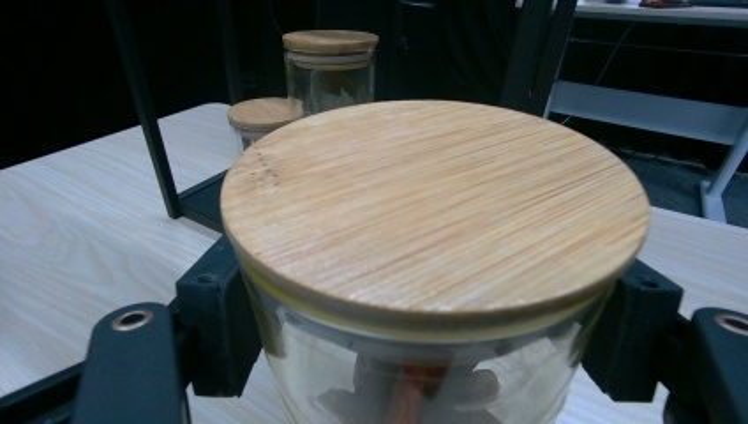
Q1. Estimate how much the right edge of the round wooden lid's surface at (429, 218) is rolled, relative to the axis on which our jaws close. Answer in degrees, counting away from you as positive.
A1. 0

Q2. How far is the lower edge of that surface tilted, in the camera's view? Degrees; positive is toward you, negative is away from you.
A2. 53

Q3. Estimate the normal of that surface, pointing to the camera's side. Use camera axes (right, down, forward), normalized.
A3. [0.00, -0.81, -0.59]

